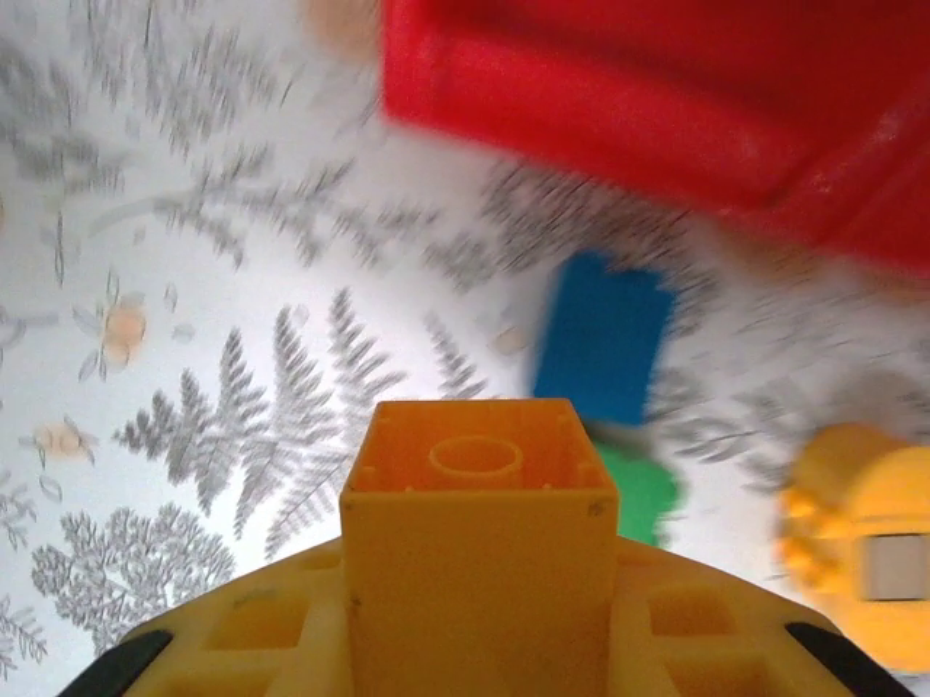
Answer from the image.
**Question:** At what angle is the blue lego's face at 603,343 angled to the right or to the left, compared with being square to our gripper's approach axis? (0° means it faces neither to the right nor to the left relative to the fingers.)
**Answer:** Left by 2°

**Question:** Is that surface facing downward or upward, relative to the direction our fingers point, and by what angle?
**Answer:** Up by 21°

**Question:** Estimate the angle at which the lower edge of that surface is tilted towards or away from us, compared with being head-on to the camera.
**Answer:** Away by 3°

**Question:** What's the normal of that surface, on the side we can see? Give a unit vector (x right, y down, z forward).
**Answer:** (-0.04, 0.06, -1.00)

